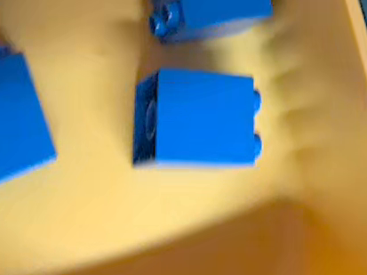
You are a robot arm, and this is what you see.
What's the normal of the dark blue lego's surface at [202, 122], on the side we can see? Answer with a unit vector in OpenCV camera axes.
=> [0.33, -0.07, -0.94]
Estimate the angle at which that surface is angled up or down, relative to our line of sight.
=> 6° up
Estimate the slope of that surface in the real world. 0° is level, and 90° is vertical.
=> 2°
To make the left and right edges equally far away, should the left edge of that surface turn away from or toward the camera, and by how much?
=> turn it 21° away from the camera
